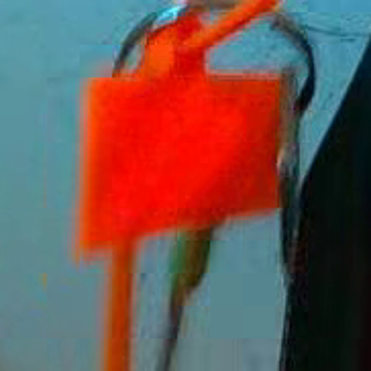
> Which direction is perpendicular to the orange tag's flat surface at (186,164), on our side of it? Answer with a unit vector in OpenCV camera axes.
(-0.05, 0.28, -0.96)
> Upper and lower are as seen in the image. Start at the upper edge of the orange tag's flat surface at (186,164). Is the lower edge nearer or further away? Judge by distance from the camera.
Further away
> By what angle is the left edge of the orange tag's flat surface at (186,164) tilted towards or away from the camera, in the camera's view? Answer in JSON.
{"direction": "away", "degrees": 3}
